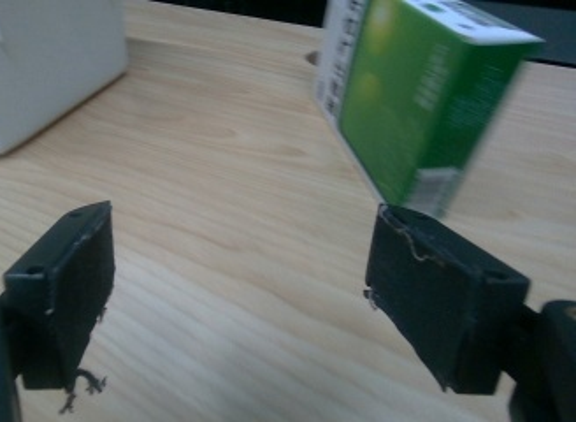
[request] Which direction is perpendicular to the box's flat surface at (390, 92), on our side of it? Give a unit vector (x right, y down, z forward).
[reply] [-0.96, 0.07, -0.28]
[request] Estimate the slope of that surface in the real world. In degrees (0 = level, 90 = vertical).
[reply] 90 degrees.
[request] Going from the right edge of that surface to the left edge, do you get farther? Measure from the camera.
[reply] Yes.
